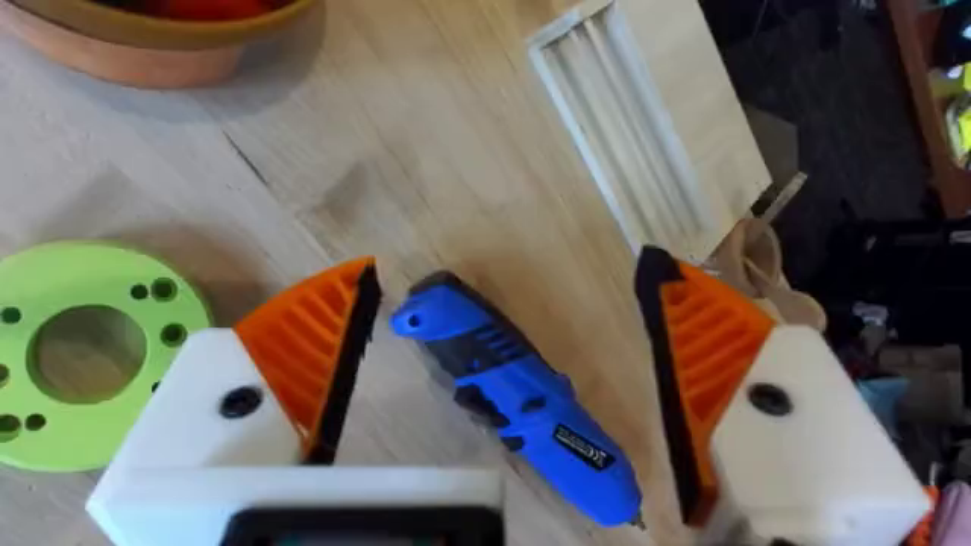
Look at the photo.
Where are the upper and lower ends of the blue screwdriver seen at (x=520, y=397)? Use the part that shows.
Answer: (x=417, y=283) and (x=636, y=525)
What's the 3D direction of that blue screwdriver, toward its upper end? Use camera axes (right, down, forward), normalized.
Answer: x=-0.62, y=-0.73, z=-0.28
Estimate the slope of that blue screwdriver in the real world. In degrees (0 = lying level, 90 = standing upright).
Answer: 2°.
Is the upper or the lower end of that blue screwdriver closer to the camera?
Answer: Upper.
